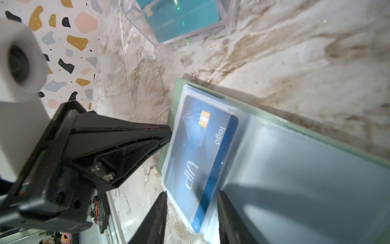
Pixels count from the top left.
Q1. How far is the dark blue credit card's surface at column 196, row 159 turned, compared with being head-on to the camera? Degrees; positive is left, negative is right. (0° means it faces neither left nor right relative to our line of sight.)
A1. 45

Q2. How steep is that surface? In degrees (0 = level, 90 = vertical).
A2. 2 degrees

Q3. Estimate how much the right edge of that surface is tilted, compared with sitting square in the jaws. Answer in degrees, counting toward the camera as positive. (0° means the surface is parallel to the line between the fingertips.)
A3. 47

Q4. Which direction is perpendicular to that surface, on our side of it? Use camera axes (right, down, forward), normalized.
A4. [-0.71, -0.04, -0.71]

